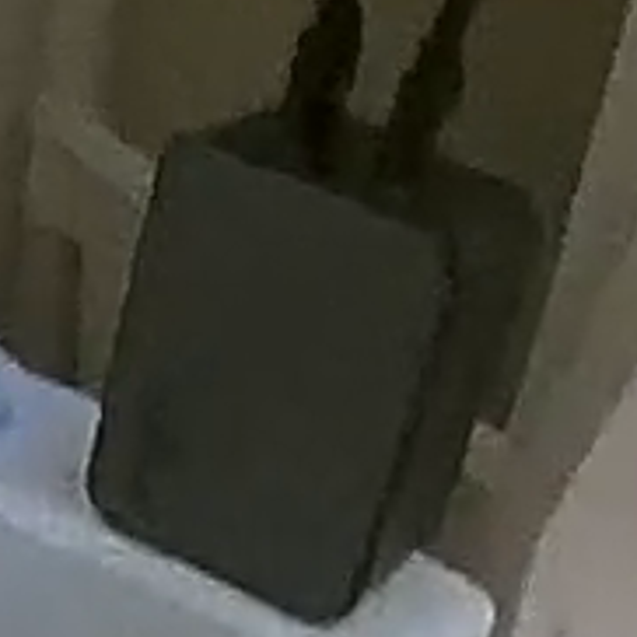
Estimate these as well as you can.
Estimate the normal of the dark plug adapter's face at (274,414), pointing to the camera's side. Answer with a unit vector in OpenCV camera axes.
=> (-0.34, 0.31, -0.89)
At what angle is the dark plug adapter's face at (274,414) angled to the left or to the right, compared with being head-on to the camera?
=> to the left by 23 degrees
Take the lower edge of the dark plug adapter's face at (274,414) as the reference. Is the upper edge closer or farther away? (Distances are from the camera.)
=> closer
